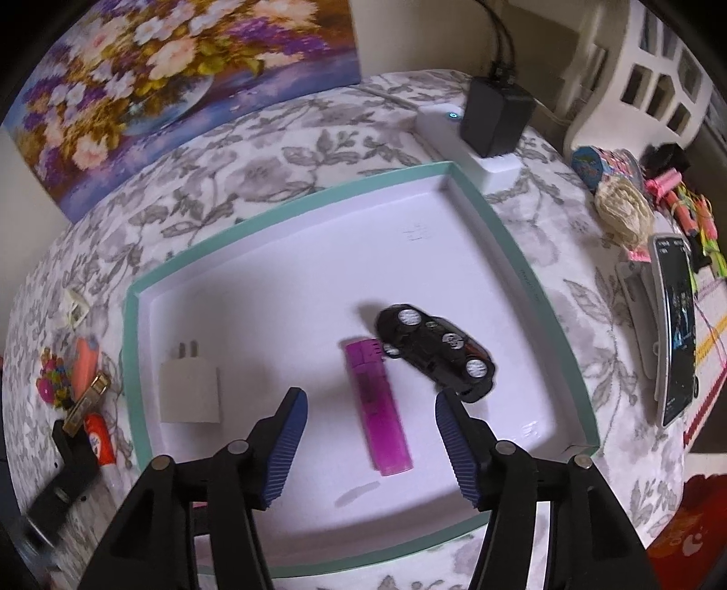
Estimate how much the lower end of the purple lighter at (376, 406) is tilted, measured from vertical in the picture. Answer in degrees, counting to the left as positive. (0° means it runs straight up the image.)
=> -15
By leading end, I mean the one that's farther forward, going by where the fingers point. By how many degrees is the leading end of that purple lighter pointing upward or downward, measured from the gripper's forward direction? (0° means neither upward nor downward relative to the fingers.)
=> up by 57 deg
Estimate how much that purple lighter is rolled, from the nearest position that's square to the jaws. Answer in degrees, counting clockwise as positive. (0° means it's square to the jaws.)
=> -17
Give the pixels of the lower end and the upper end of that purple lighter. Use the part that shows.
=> (395, 474) and (358, 337)
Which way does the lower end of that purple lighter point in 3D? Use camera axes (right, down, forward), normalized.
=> x=0.25, y=0.89, z=-0.38
